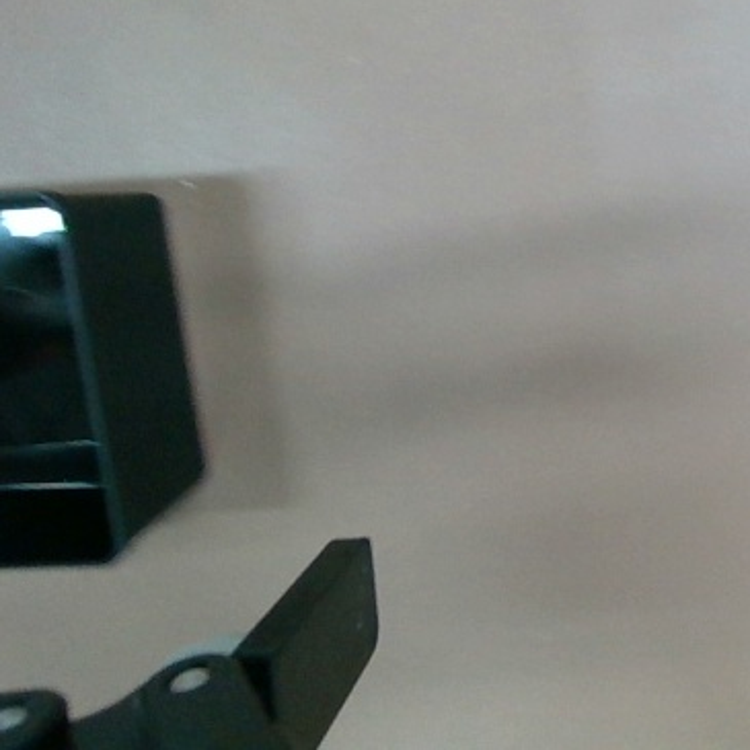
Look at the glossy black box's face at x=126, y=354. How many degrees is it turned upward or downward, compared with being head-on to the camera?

Up by 4°.

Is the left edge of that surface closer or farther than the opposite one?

Closer.

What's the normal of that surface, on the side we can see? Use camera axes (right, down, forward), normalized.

(0.95, -0.05, -0.31)

